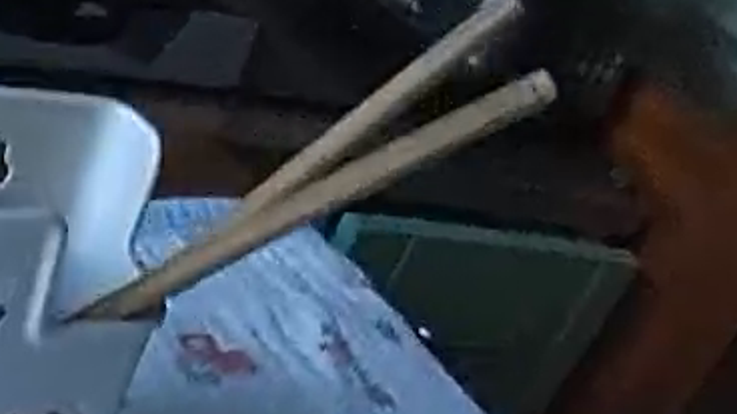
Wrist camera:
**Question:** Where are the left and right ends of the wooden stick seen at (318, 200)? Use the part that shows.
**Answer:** (81, 326) and (554, 81)

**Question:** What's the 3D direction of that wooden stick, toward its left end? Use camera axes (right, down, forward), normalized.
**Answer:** x=-0.88, y=0.46, z=0.13

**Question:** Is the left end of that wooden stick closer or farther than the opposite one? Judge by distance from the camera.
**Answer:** farther

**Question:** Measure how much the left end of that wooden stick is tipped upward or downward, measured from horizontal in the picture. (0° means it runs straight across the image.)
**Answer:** down by 27 degrees

